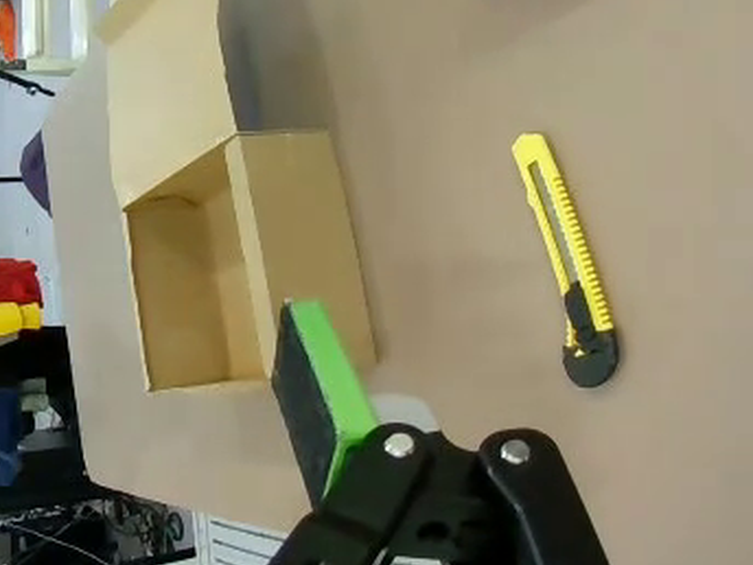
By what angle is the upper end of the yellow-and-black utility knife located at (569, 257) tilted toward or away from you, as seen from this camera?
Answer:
8 degrees away
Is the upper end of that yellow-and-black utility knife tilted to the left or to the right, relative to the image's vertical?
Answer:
left
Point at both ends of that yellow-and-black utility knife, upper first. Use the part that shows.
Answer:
(525, 134) and (606, 382)
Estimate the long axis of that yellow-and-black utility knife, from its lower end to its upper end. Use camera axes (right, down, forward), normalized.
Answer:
[-0.28, -0.94, 0.18]
